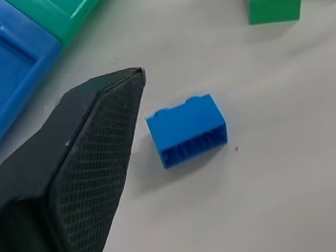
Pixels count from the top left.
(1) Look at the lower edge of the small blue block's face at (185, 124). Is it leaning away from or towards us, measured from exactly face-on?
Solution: towards us
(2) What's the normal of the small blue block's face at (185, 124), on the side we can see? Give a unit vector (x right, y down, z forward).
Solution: x=-0.21, y=-0.54, z=-0.81
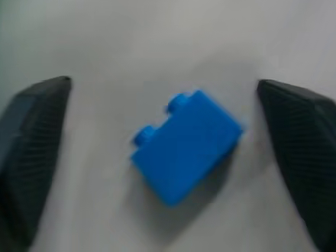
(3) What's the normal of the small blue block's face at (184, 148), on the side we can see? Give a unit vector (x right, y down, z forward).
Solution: x=-0.16, y=-0.09, z=-0.98
